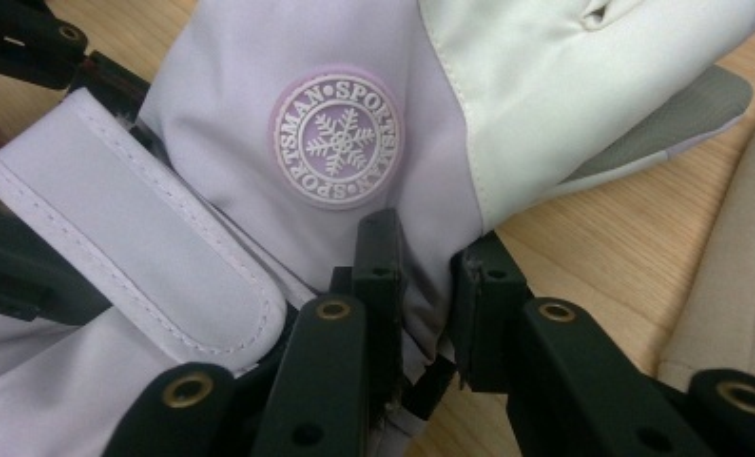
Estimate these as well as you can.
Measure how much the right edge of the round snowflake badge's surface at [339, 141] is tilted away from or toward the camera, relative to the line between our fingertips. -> 7 degrees away.
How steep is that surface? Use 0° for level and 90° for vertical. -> 35 degrees.
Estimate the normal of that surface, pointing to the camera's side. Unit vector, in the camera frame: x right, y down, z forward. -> [0.12, 0.17, -0.98]
